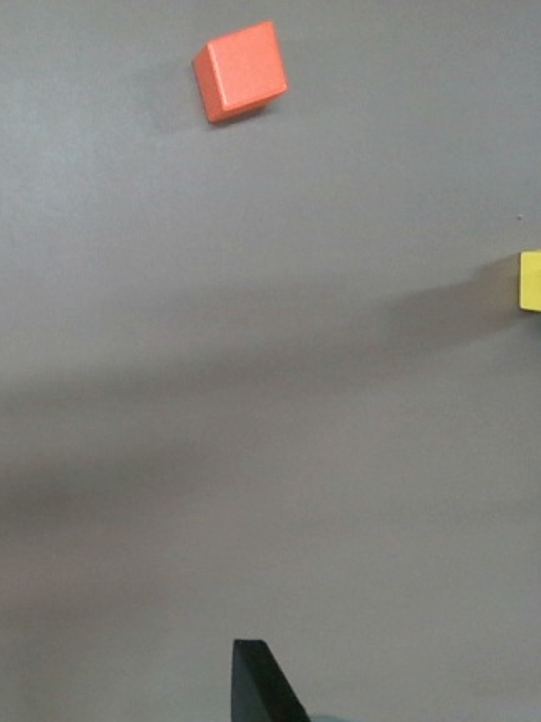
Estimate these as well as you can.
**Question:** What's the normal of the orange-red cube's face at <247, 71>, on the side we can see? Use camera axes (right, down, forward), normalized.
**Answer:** (0.31, 0.17, -0.94)

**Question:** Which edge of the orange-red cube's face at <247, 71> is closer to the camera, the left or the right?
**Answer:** left

